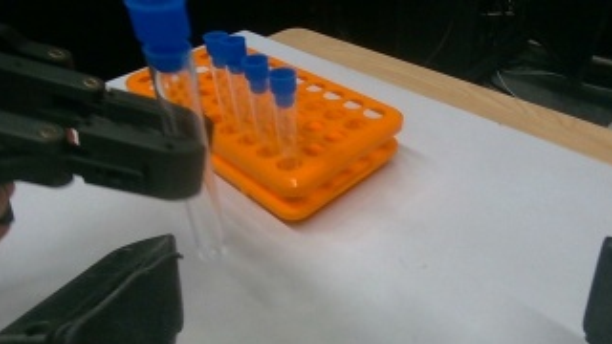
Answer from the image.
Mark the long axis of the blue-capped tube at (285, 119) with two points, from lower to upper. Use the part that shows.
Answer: (289, 169) and (281, 67)
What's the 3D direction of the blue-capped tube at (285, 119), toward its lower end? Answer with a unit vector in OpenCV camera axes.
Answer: [0.02, 0.70, 0.71]
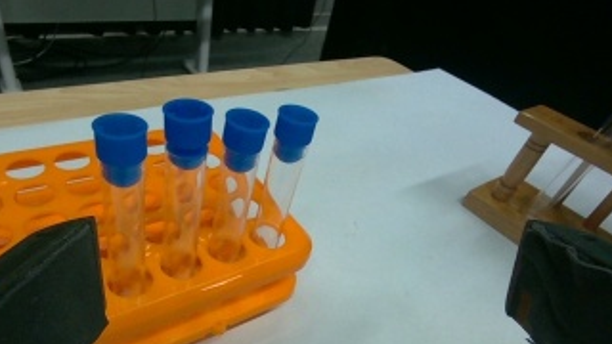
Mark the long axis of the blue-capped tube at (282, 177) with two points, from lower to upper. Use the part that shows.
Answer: (263, 246) and (301, 106)
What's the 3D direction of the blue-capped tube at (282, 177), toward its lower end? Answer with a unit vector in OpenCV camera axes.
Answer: [-0.24, 0.80, 0.55]
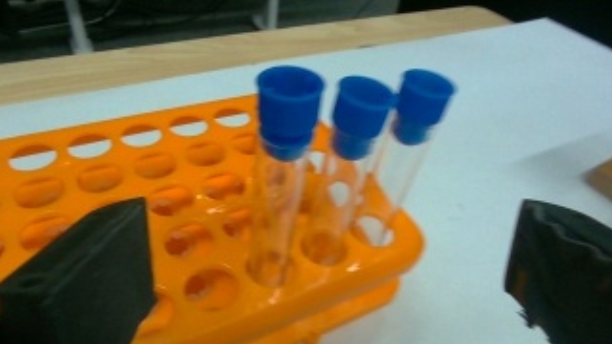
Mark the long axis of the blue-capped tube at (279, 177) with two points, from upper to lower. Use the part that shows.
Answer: (294, 67) and (264, 285)
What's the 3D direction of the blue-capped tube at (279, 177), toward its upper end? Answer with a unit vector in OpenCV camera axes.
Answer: [0.14, -0.72, -0.68]
